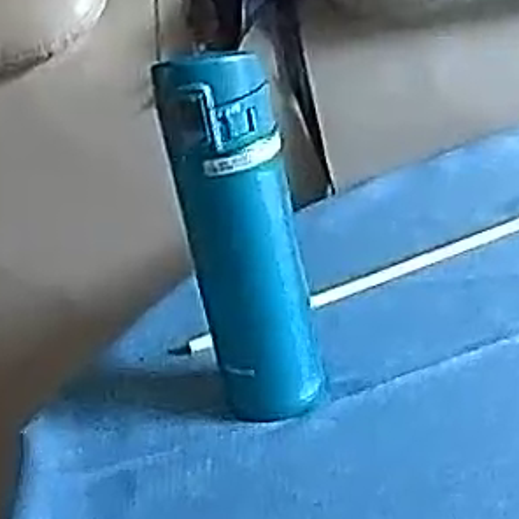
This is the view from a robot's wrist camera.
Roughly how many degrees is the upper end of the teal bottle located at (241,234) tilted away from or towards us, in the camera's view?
Towards us by 27°.
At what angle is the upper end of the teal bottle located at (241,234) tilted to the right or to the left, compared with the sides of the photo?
To the left by 12°.
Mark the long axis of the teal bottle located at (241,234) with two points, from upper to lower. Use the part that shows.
(202,48) and (280,420)
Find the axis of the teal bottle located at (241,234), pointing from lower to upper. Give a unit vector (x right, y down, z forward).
x=-0.18, y=-0.87, z=-0.46
